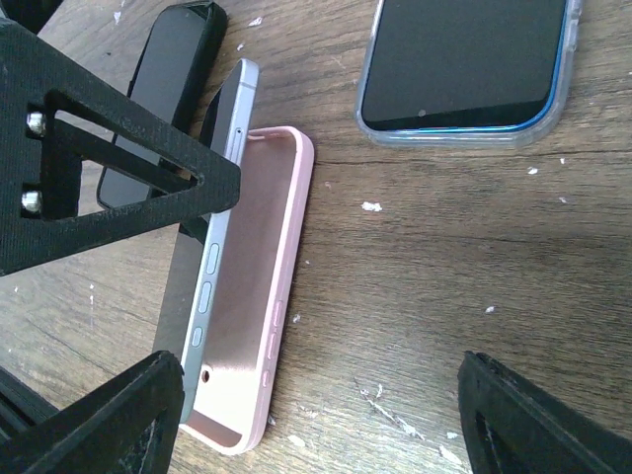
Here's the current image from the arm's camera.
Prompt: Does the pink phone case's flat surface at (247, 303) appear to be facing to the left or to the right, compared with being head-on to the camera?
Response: to the left

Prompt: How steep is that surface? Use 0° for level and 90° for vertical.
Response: 2°

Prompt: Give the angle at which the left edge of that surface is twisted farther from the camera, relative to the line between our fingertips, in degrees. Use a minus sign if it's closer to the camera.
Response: 35

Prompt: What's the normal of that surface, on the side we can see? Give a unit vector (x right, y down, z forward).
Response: [-0.58, -0.18, -0.79]

